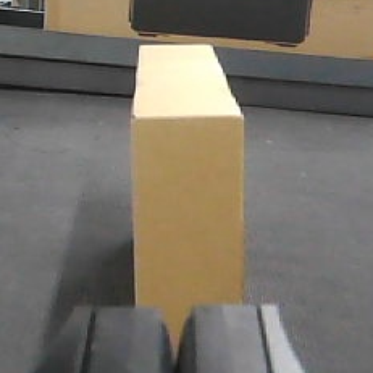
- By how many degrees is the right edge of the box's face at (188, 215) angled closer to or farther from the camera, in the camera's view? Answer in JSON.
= {"direction": "farther", "degrees": 6}
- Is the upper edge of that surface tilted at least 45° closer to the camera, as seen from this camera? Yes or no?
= no
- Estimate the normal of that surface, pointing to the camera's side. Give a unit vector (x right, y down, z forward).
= x=0.10, y=0.35, z=-0.93
